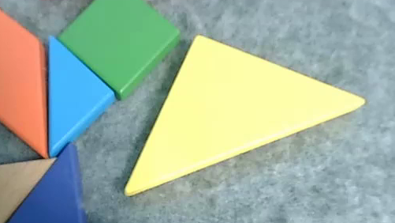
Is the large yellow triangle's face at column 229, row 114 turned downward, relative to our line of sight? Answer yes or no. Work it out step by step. Normal (right, down, forward): [0.05, -0.37, -0.93]
Result: No
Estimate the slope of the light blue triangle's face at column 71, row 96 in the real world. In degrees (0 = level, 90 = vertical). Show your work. Normal (right, down, forward): [0.08, -0.36, -0.93]
Up: [0.09, -0.35, -0.93]
Result: 1°
